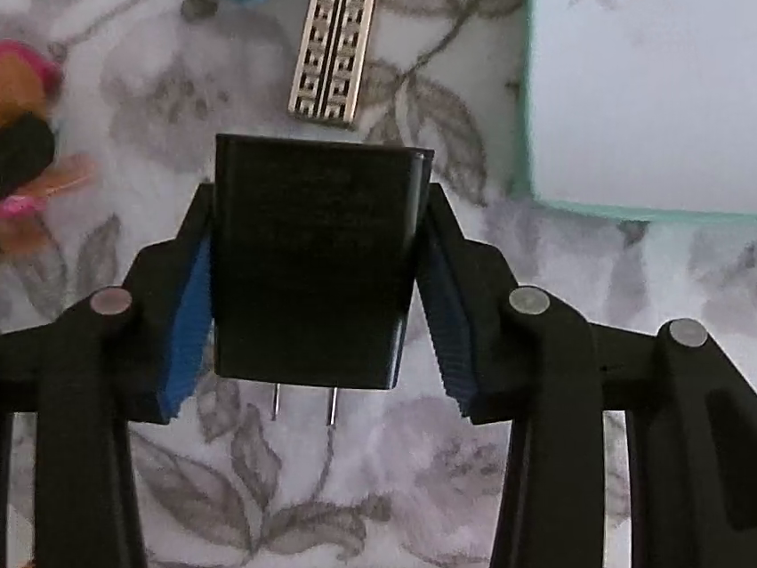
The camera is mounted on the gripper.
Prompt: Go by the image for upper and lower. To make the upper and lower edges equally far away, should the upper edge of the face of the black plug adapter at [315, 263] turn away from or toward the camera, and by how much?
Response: Turn it away from the camera by 20 deg

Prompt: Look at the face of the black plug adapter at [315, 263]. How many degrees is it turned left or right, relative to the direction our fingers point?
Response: Left by 5 deg

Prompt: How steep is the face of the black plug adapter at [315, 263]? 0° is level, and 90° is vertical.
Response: 14 deg

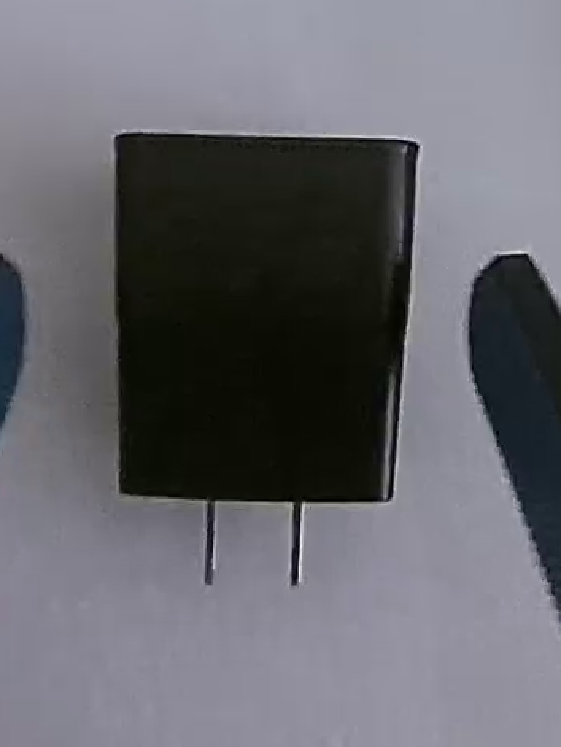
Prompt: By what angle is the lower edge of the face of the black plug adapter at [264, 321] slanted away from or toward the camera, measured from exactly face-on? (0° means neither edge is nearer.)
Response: Away from the camera by 7 deg

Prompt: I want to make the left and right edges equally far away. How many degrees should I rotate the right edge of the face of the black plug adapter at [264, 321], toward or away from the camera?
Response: 0 deg

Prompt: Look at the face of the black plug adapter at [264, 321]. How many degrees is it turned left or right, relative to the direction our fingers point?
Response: Left by 2 deg

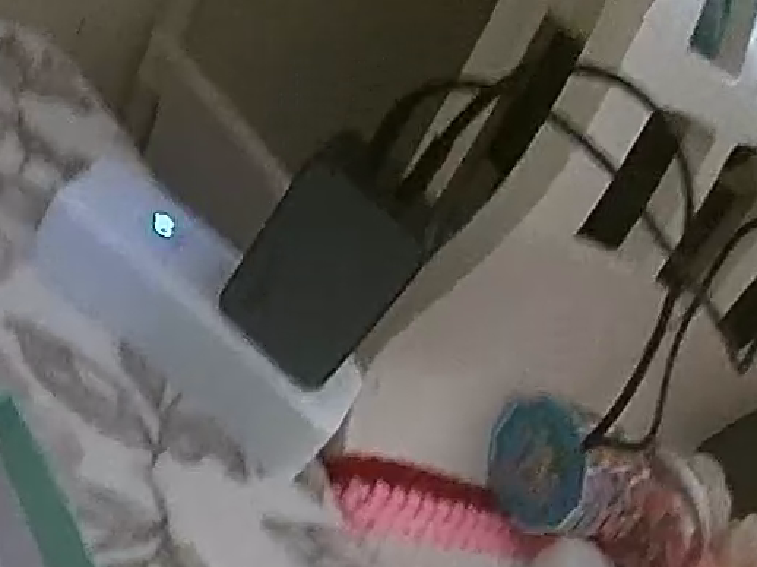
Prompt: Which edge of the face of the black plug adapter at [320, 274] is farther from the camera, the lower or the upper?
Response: The lower edge

